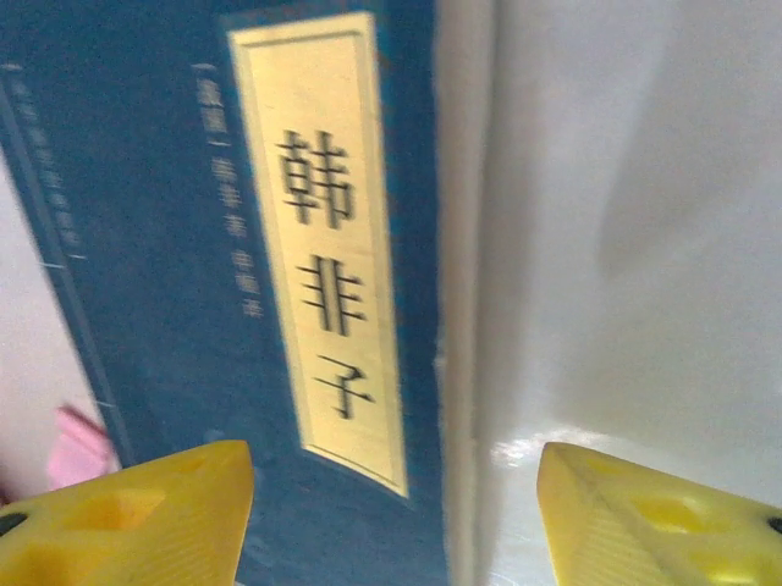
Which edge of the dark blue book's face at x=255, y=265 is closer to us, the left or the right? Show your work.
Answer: Normal (right, down, forward): (-0.41, 0.40, -0.82)
Result: right
